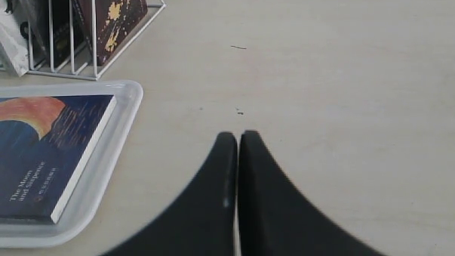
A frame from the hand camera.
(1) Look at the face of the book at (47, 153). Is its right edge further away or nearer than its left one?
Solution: nearer
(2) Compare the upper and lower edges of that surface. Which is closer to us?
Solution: lower
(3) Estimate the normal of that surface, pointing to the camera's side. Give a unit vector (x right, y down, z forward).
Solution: (-0.10, -0.72, -0.68)
